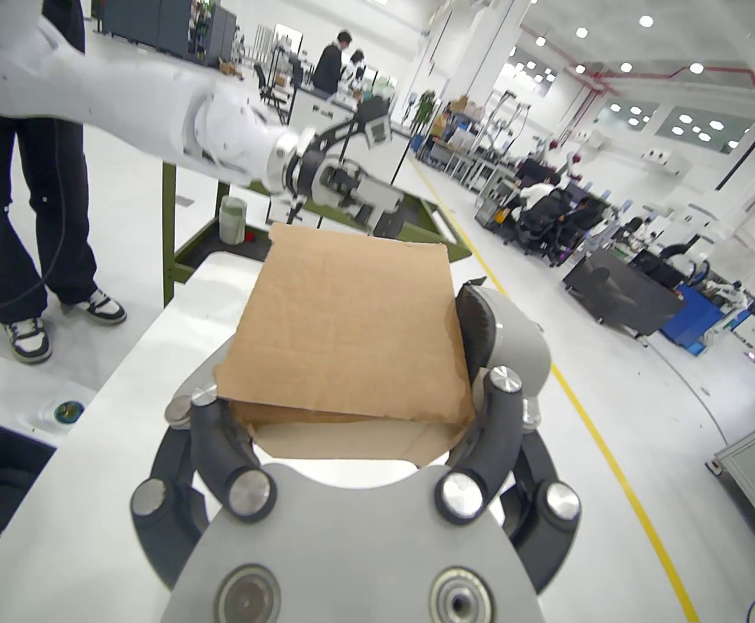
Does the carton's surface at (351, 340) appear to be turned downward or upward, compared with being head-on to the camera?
Up.
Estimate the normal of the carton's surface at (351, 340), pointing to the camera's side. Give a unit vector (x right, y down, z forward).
x=0.11, y=-0.58, z=-0.81
